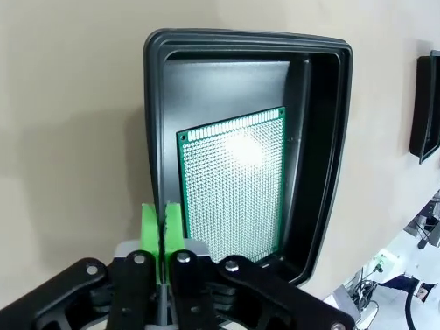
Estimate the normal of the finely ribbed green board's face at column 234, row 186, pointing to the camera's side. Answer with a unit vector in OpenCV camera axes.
[0.55, 0.32, -0.77]

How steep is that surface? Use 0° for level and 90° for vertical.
2°

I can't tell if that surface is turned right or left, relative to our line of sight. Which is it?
right

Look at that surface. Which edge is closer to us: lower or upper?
upper

